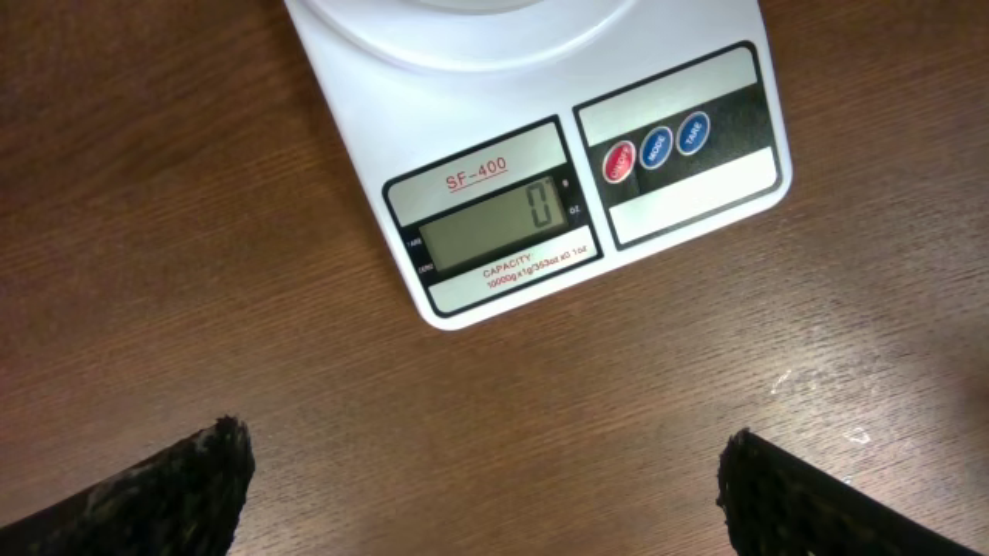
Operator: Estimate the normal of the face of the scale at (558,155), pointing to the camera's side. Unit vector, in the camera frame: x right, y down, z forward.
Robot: [0.07, 0.24, -0.97]
